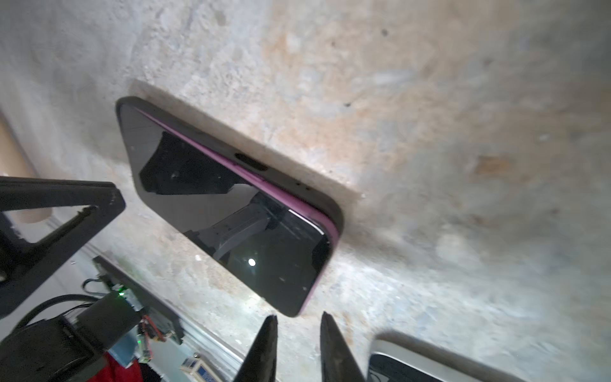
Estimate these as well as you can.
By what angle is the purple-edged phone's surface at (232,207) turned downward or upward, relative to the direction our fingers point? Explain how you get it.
Normal (right, down, forward): (-0.46, 0.39, -0.80)
Fingers: (-0.06, -0.39, 0.92)
Result: Down by 4 deg.
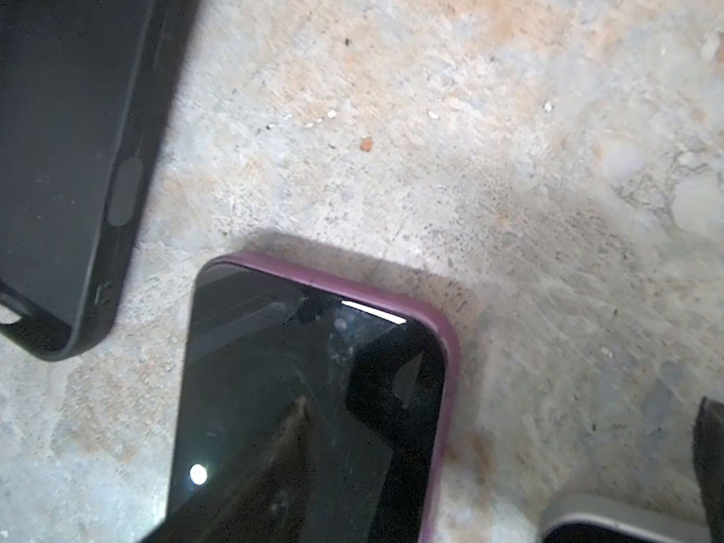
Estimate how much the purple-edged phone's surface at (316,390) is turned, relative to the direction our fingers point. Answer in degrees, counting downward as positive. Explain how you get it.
Normal (right, down, forward): (-0.51, 0.24, -0.83)
Fingers: (0.23, -0.61, 0.76)
Result: -23
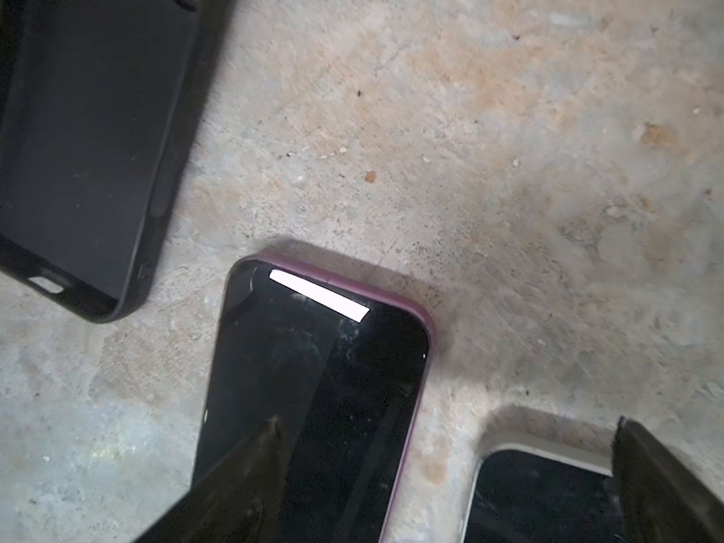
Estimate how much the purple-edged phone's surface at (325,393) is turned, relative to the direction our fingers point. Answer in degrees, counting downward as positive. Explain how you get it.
Normal (right, down, forward): (-0.35, 0.27, -0.90)
Fingers: (0.16, -0.55, 0.82)
Result: -17
